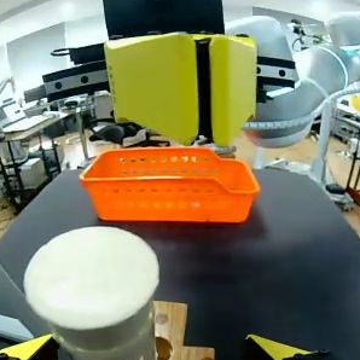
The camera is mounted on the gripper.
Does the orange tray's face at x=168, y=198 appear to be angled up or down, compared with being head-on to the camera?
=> Down
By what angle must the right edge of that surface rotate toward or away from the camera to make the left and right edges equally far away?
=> Turn it 6° away from the camera
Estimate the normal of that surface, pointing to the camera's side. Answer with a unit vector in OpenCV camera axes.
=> (-0.04, 0.56, -0.83)
